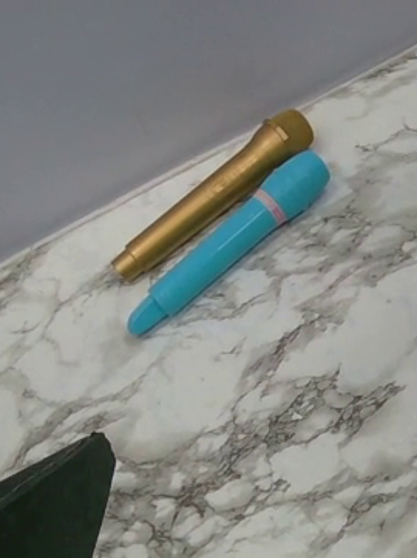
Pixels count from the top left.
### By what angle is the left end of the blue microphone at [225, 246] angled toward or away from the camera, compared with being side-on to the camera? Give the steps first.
Ends: left [130, 331]; right [321, 159]
Axis, right to left (right, down, forward): [-0.74, 0.67, -0.04]
Result: 6° toward the camera

